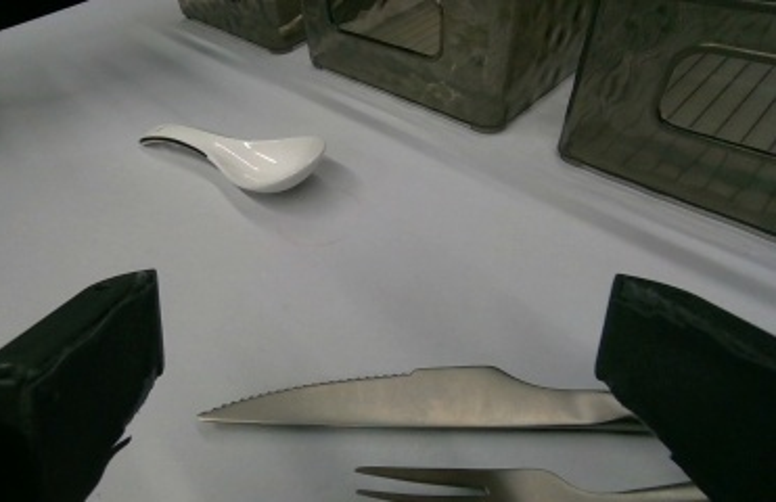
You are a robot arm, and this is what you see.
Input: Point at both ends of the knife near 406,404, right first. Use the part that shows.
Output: 640,400 and 200,406
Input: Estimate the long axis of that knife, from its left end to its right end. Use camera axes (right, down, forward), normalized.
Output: x=1.00, y=-0.06, z=-0.04
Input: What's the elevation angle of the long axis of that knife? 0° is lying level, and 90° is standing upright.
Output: 1 degree
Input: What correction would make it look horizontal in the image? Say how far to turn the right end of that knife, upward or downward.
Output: turn it down by 1 degree
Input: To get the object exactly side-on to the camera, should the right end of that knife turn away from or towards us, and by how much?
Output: turn it away from us by 1 degree
